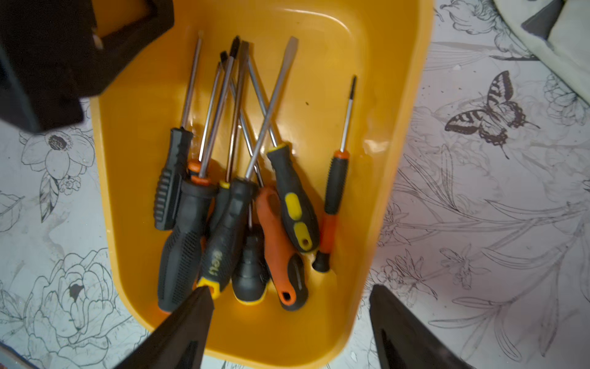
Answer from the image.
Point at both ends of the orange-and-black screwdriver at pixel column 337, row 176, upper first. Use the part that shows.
column 355, row 75 and column 320, row 272

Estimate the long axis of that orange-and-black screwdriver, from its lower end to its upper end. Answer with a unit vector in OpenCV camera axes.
[0.17, -0.98, -0.09]

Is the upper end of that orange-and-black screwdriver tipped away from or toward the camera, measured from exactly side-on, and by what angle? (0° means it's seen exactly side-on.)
Toward by 2°

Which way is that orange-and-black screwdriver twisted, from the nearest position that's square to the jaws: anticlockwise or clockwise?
Clockwise

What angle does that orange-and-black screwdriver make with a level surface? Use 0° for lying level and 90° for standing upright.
12°

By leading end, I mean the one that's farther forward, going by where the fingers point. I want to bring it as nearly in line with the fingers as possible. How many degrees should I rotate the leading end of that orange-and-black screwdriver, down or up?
Turn it down by 68°

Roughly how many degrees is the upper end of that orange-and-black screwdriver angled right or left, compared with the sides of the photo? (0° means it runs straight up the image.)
Right by 10°

